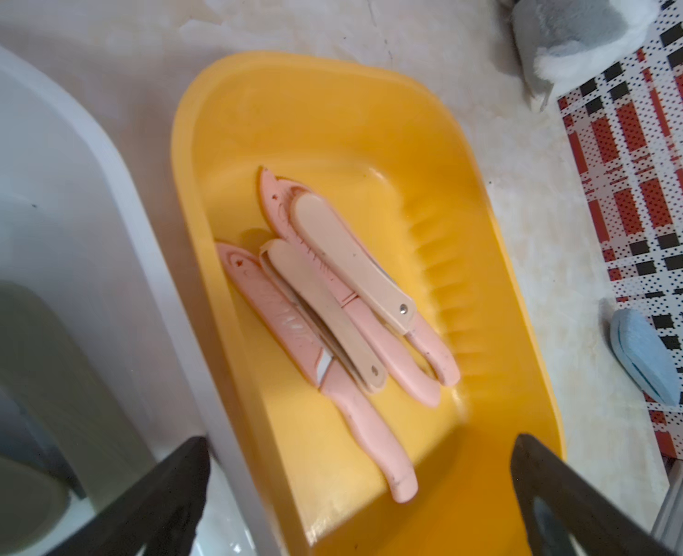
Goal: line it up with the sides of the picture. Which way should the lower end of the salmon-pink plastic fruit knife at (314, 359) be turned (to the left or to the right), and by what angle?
Turn it to the left by 38 degrees.
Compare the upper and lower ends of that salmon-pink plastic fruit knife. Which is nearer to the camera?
The upper end.
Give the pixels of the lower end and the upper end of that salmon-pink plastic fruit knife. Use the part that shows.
(418, 490) and (220, 240)
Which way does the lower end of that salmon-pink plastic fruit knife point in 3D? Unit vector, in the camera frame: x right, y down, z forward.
(0.60, 0.78, 0.17)
